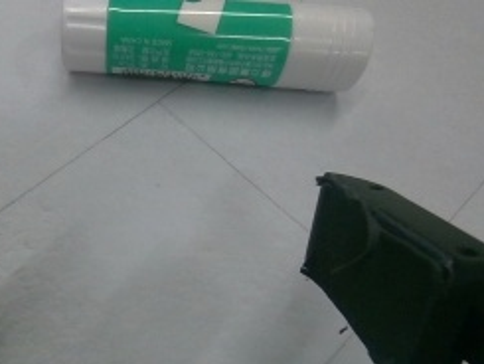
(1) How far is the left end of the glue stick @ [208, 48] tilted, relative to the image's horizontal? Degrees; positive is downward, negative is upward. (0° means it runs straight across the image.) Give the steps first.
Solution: Ends: left [61, 42]; right [370, 57]
Result: -3
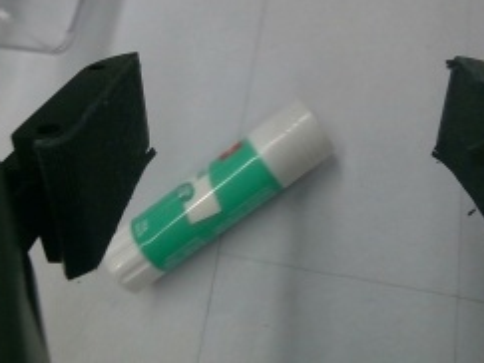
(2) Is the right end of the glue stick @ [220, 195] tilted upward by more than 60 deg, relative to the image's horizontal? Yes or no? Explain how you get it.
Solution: Ends: right [316, 120]; left [113, 278]
Result: No.
